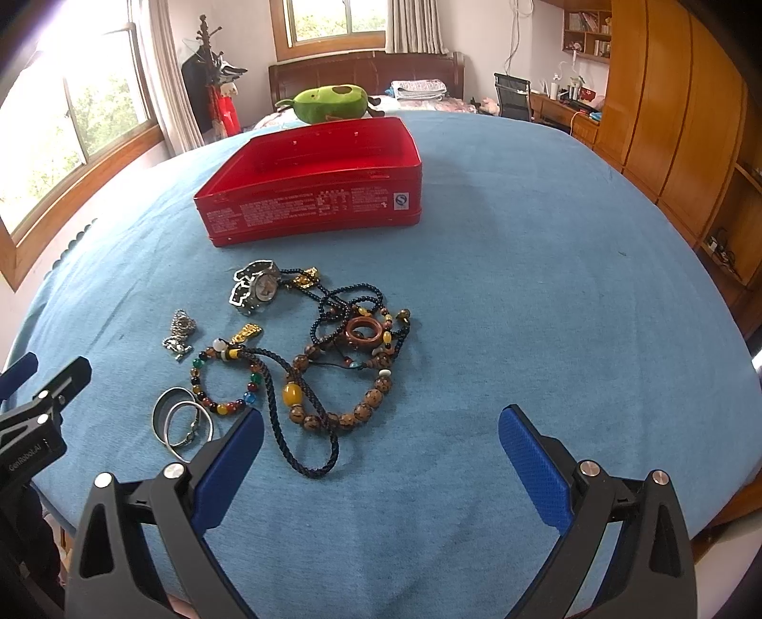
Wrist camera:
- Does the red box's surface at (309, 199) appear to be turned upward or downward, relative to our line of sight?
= down
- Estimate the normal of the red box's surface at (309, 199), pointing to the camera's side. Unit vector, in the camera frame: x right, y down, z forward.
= [0.04, 0.75, -0.66]
